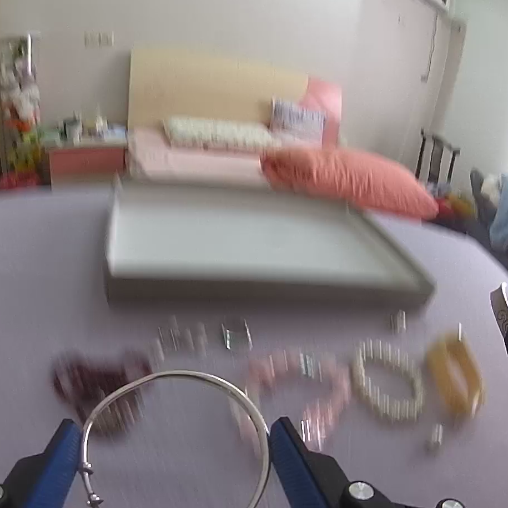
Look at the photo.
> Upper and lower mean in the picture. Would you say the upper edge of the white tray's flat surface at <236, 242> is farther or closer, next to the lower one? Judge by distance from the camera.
farther
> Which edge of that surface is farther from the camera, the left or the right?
right
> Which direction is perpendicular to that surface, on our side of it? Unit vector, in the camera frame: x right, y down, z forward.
(0.23, -0.83, -0.50)
